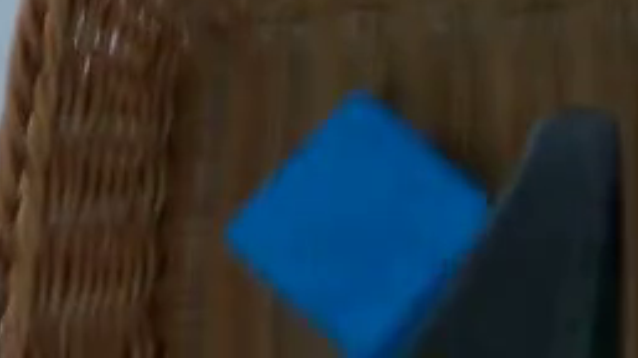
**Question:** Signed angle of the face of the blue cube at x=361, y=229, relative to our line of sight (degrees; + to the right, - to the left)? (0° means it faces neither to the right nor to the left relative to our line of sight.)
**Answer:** -9

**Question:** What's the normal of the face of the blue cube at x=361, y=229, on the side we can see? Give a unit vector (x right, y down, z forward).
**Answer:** (-0.18, -0.26, -0.95)

